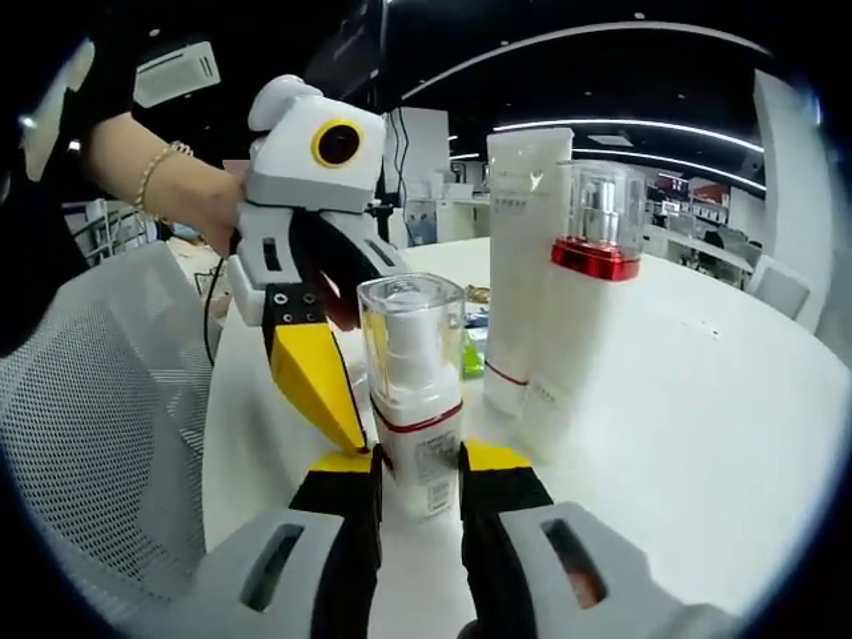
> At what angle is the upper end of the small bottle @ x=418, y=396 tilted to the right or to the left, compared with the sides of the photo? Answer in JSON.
{"direction": "left", "degrees": 6}
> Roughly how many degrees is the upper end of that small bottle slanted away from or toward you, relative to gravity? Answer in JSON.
{"direction": "away", "degrees": 8}
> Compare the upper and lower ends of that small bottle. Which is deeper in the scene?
lower
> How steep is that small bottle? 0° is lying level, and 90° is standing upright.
82 deg
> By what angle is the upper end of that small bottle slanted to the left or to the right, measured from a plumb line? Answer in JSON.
{"direction": "left", "degrees": 1}
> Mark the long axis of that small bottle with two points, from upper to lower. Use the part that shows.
x=407, y=274 and x=430, y=516
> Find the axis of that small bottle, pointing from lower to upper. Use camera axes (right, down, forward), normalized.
(-0.07, -0.95, -0.30)
